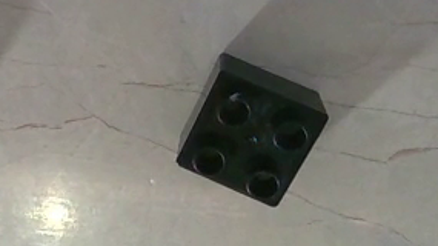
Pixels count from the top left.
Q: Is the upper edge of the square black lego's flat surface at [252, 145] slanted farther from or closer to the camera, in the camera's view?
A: closer
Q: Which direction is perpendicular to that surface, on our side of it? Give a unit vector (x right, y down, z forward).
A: (0.01, 0.29, -0.96)
